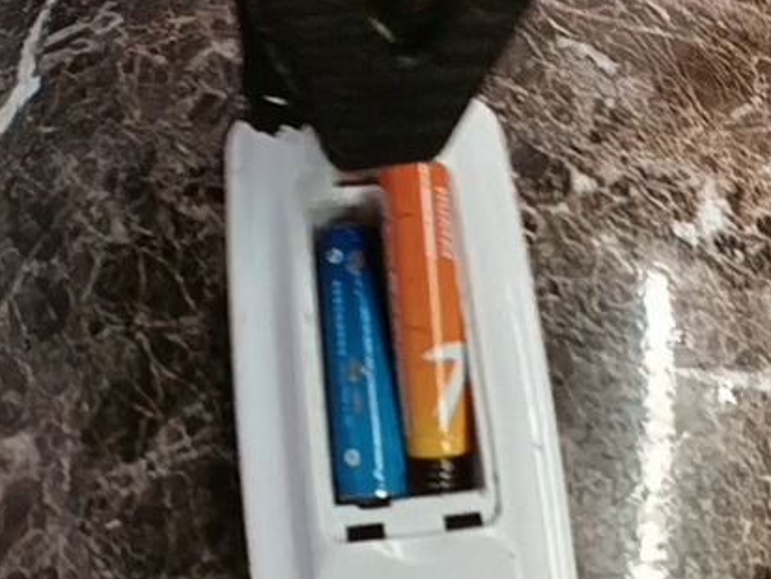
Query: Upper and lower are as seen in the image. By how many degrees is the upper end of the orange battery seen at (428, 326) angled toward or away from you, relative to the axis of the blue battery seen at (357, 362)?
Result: Toward by 11 deg
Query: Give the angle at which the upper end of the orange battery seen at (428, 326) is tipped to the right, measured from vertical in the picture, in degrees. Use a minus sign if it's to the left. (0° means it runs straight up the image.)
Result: -5
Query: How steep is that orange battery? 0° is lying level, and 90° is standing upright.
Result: 12 deg
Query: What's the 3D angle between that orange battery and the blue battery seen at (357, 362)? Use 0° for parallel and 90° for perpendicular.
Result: 12 deg
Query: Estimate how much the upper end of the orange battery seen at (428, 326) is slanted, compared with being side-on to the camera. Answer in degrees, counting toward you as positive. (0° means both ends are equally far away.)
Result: -6
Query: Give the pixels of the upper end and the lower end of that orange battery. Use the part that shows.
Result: (412, 164) and (443, 489)
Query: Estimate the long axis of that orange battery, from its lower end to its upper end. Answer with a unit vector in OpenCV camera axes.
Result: (-0.09, -0.98, 0.16)
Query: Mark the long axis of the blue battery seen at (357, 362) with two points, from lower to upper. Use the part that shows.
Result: (375, 500) and (340, 224)
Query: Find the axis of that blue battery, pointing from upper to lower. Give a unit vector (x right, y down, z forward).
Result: (0.13, 0.93, -0.35)
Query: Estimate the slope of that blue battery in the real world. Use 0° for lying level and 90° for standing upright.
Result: 0 deg
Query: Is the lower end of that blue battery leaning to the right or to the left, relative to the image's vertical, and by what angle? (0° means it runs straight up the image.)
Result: Right by 7 deg
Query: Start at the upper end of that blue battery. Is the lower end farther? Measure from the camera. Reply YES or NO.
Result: NO
